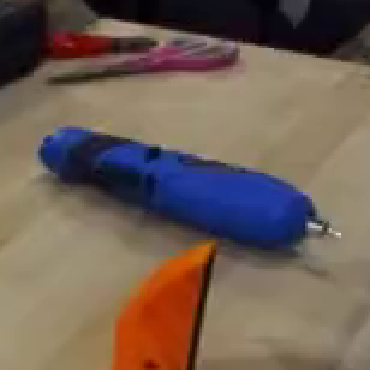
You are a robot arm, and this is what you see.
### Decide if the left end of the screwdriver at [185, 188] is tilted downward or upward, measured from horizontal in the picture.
Up.

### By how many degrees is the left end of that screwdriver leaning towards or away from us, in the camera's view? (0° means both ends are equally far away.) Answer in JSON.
{"direction": "away", "degrees": 27}

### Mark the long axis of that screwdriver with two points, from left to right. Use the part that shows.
[42, 142] and [336, 236]

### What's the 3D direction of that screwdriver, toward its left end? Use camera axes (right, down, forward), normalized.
(-0.85, -0.29, 0.44)

